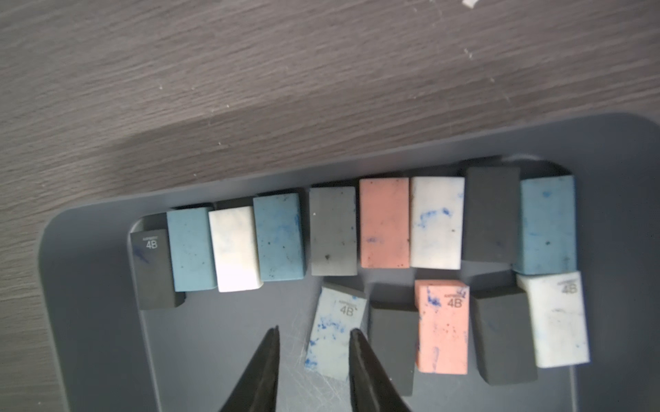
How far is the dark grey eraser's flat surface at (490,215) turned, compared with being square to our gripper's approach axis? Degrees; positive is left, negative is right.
5
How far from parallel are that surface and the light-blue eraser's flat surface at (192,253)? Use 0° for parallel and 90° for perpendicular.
1°.
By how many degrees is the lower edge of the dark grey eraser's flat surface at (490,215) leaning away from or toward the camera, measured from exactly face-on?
Away from the camera by 6°.
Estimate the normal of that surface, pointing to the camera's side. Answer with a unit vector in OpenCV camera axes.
(-0.05, 0.06, -1.00)
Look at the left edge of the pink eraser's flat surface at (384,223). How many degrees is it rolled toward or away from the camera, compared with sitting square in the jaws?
Away from the camera by 5°.
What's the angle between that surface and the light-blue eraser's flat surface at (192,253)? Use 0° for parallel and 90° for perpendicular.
1°.
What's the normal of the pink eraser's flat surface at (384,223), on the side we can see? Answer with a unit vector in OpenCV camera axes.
(-0.04, 0.06, -1.00)
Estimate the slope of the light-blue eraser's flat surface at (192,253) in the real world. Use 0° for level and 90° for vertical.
1°.
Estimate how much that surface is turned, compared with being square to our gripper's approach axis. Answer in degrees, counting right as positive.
-6
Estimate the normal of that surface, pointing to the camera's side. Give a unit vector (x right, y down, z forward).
(-0.06, 0.05, -1.00)
